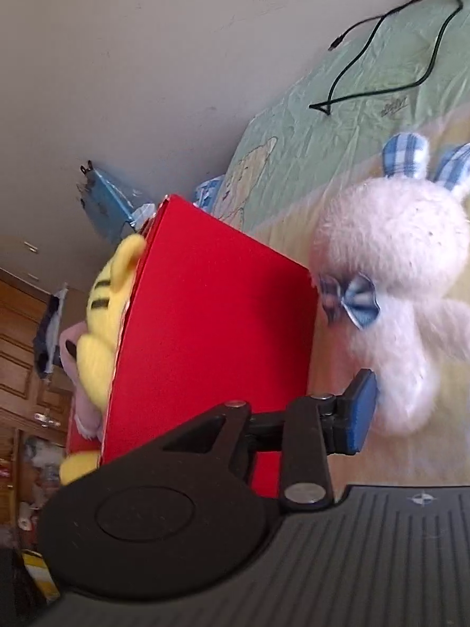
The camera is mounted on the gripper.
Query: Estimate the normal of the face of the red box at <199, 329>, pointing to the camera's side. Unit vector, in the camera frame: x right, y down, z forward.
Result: (0.50, -0.18, -0.85)
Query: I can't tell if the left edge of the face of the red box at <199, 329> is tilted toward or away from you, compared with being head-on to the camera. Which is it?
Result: toward
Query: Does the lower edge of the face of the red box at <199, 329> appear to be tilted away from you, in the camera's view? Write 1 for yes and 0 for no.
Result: 0
